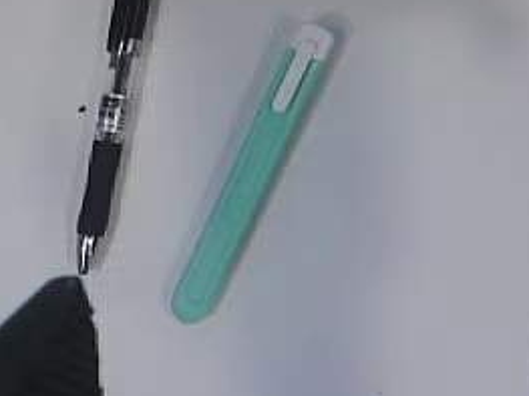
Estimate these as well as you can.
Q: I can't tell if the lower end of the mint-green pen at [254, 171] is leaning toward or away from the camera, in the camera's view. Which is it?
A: Away
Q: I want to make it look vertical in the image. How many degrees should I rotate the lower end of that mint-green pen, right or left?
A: Turn it 25 degrees right
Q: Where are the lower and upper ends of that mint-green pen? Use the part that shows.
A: [185, 322] and [321, 26]
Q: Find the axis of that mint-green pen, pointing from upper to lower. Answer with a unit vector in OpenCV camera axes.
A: (-0.41, 0.90, 0.16)
